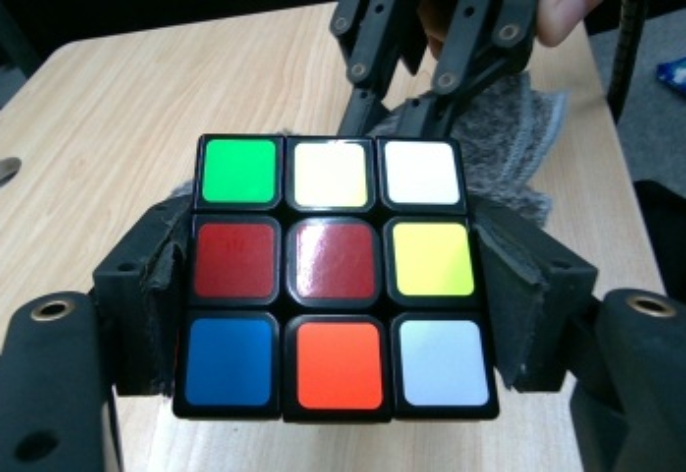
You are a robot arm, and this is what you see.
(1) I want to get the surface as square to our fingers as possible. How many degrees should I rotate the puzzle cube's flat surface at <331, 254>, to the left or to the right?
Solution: Turn it right by 1°.
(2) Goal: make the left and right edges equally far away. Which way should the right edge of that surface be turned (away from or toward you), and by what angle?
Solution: Turn it toward me by 4°.
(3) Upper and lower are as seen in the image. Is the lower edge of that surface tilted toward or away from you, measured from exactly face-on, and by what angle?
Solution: Toward by 22°.
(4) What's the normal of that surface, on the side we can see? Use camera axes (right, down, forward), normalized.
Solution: (0.08, -0.41, -0.91)
